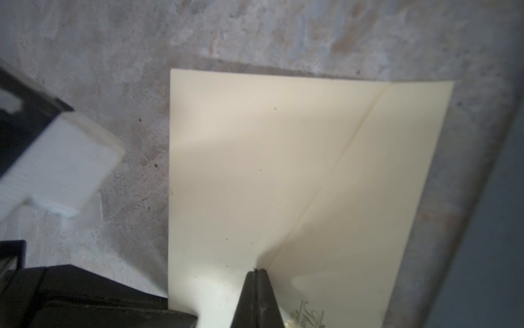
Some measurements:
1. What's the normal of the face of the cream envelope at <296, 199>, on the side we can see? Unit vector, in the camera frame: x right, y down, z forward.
[-0.37, 0.07, -0.93]
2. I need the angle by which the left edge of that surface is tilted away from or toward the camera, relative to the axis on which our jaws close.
Away from the camera by 25°.
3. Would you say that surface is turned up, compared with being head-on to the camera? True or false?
False.
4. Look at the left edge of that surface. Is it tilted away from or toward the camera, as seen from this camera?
Away from the camera.
